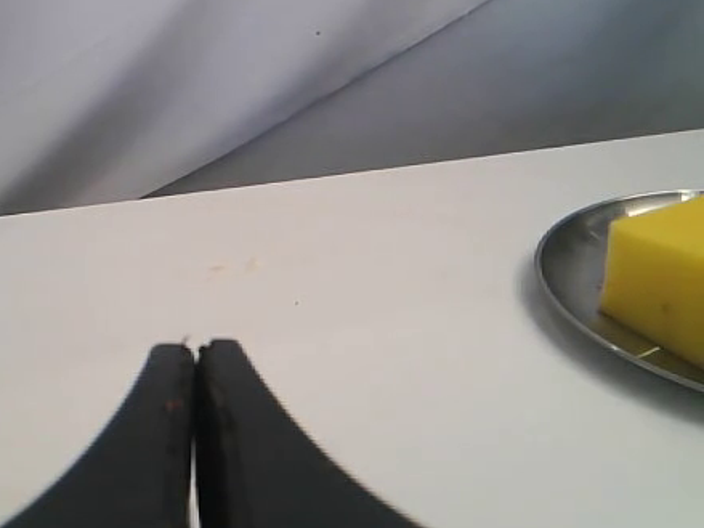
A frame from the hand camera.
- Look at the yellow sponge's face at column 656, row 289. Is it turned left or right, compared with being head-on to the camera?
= Left.
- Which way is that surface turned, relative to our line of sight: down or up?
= Down.
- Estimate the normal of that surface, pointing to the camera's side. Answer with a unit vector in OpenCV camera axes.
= (-0.86, 0.27, -0.43)
